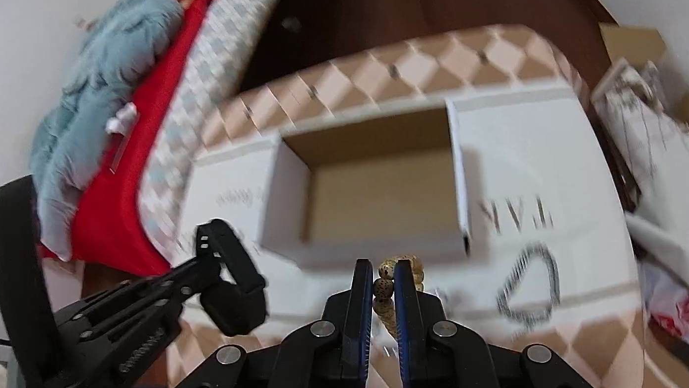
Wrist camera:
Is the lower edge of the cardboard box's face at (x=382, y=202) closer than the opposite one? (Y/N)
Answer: Y
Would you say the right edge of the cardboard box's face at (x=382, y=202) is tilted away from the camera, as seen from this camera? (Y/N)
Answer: N
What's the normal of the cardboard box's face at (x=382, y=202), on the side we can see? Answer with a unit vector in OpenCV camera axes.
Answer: x=-0.40, y=-0.39, z=-0.83
